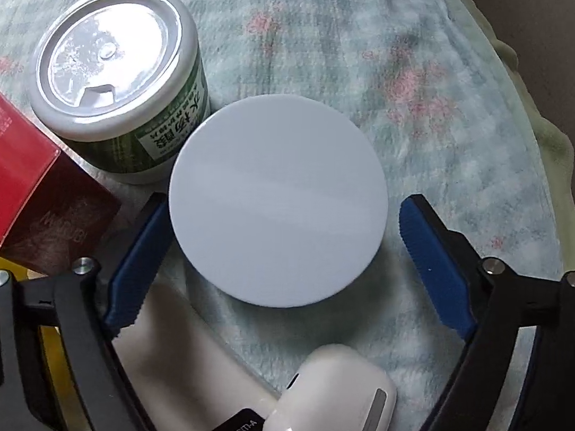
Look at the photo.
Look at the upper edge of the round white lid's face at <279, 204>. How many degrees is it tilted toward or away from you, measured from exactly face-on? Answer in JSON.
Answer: {"direction": "away", "degrees": 6}
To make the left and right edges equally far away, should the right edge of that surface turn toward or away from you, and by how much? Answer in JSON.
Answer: {"turn": "toward", "degrees": 2}
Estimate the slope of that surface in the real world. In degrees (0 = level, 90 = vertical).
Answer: 8 deg
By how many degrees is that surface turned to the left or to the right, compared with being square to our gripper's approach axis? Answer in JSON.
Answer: {"direction": "right", "degrees": 3}
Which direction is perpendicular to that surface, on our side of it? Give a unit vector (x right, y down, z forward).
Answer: x=0.05, y=-0.07, z=-1.00
